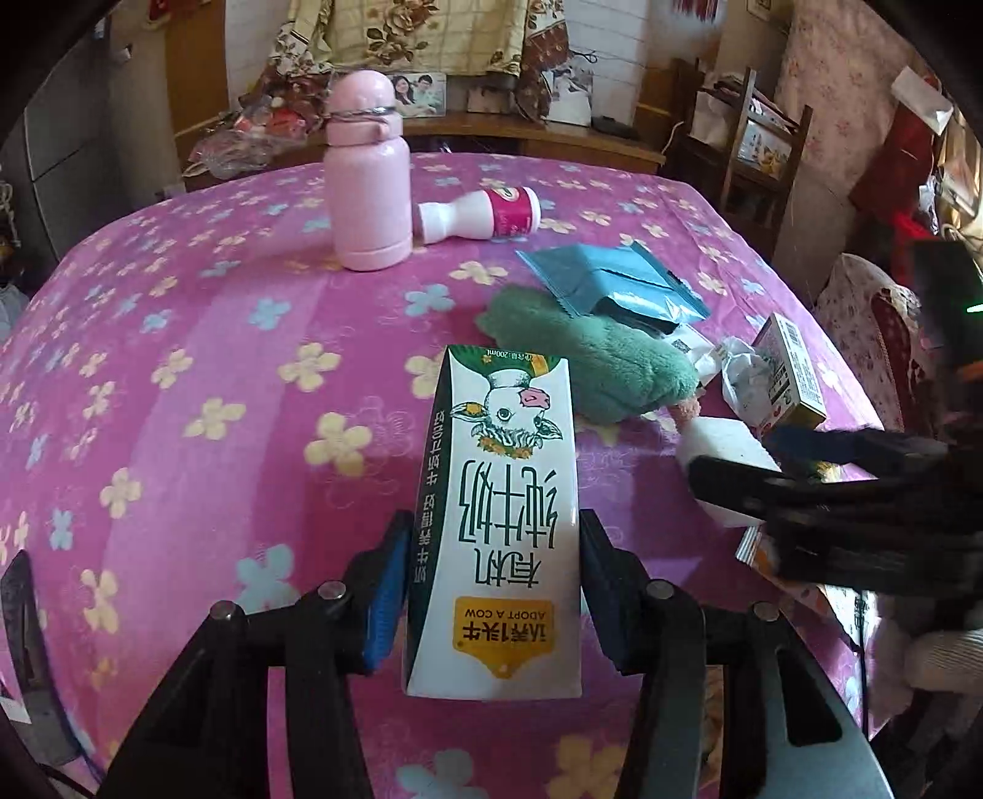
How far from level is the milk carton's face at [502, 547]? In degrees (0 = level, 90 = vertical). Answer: 8°
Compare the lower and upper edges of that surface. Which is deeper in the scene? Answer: upper
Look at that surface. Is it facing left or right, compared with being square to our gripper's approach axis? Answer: right
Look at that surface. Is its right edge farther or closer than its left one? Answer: farther
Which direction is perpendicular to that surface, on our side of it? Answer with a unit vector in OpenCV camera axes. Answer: (0.12, -0.53, -0.84)
